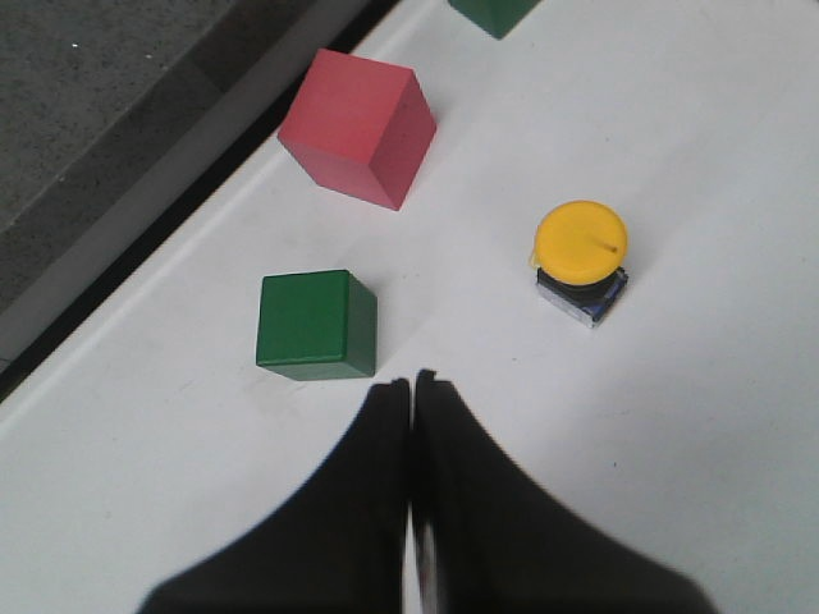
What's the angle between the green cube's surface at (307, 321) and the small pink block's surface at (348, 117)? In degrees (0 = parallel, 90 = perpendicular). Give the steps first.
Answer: Normal (right, down, forward): x=-0.26, y=-0.25, z=-0.93
Other normal: x=-0.25, y=-0.23, z=-0.94
Result: 1°
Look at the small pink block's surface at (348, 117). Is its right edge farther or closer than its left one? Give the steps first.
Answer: Normal (right, down, forward): x=-0.25, y=-0.23, z=-0.94
Result: closer
